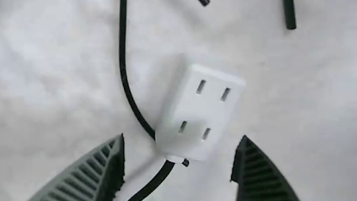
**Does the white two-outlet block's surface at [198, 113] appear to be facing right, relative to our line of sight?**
Yes.

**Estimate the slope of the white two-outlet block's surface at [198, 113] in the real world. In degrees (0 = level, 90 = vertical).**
2°.

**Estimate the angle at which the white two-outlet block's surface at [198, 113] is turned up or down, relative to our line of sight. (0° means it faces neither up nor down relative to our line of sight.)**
34° down.

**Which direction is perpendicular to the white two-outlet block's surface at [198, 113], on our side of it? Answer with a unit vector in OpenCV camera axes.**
[0.16, 0.52, -0.84]

